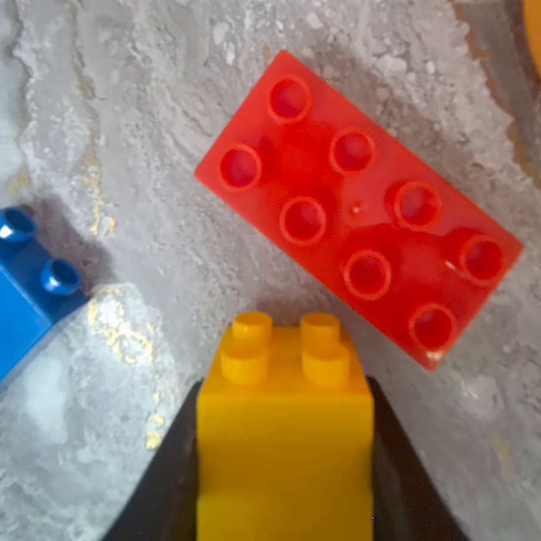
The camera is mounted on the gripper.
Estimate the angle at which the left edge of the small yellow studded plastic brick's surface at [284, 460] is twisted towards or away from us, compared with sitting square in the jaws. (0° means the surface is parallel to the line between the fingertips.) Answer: 2 degrees away
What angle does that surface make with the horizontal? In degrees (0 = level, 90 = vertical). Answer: 2 degrees
